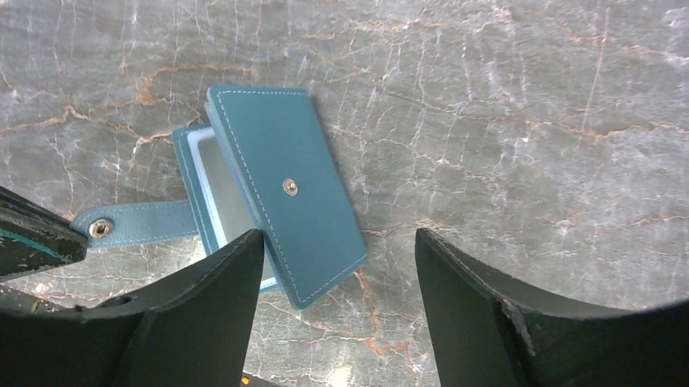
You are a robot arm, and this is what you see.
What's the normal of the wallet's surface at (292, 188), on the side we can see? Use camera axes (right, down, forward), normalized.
[0.79, -0.30, -0.53]
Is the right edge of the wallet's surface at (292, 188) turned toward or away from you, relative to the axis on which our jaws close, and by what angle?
away from me by 53 deg
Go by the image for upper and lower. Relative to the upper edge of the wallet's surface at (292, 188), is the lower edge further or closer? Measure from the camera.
closer
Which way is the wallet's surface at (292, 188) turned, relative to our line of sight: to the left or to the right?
to the right
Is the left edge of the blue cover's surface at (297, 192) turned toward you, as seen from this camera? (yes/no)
yes
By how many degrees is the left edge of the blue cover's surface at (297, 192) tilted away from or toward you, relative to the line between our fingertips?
toward me by 53 deg
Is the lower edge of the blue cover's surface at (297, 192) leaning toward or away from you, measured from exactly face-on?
toward me
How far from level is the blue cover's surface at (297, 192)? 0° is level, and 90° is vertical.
56 deg
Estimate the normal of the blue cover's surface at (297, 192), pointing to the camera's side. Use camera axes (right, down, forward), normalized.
[0.80, -0.30, -0.52]
